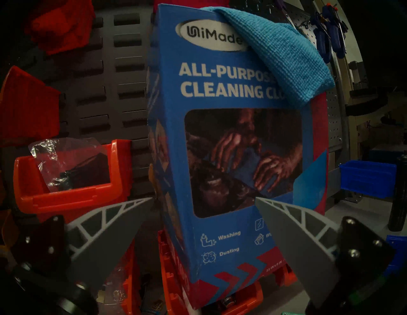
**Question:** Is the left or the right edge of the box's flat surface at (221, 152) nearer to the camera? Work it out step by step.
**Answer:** Normal (right, down, forward): (0.37, 0.10, -0.92)
Result: The left edge.

